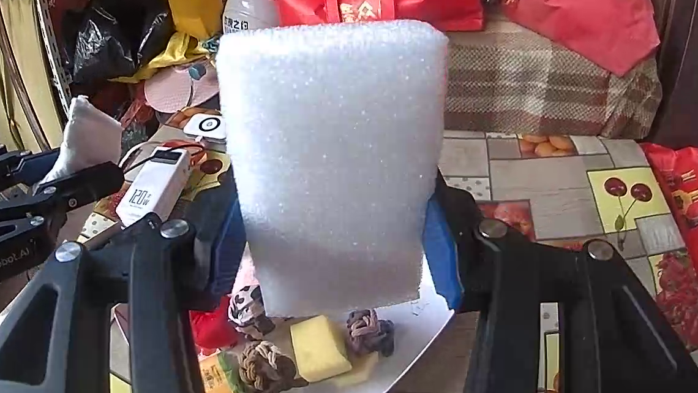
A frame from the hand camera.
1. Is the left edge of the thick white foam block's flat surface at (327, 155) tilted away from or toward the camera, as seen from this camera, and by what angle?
6 degrees toward
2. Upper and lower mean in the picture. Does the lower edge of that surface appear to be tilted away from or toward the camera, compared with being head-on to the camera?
Away
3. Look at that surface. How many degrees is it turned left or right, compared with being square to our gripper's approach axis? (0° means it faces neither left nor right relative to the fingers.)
6 degrees right
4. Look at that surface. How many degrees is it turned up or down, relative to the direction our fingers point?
0 degrees
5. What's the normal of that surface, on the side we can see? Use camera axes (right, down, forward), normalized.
[0.14, 0.59, -0.80]
